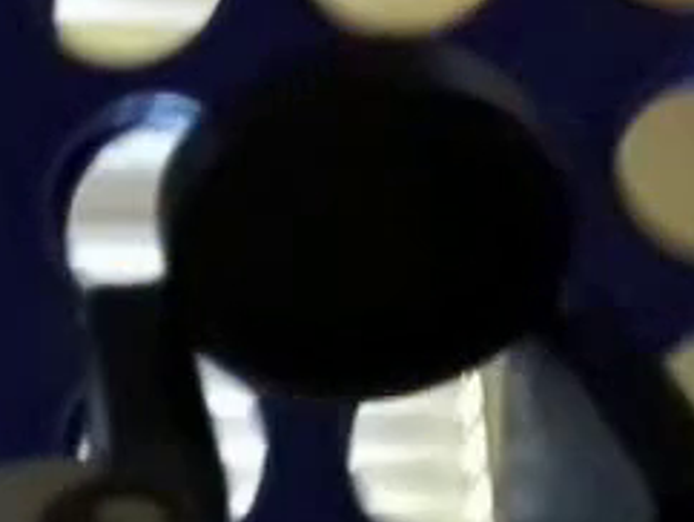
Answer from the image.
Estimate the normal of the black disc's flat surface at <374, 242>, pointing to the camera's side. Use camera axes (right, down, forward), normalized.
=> x=0.27, y=0.44, z=-0.85
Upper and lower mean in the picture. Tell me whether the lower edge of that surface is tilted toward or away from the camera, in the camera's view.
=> Away.
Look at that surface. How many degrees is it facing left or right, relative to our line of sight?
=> Right by 18 degrees.
